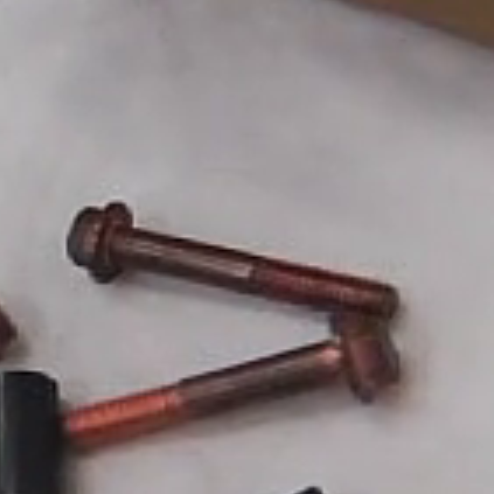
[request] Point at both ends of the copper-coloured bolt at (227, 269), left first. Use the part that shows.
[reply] (69, 232) and (397, 308)
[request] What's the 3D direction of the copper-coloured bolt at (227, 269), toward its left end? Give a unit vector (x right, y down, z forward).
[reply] x=-0.88, y=-0.20, z=0.42
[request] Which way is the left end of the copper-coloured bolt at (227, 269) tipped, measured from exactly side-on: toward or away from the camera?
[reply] away from the camera
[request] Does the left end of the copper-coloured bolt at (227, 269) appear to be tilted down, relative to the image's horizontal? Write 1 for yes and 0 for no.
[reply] 0
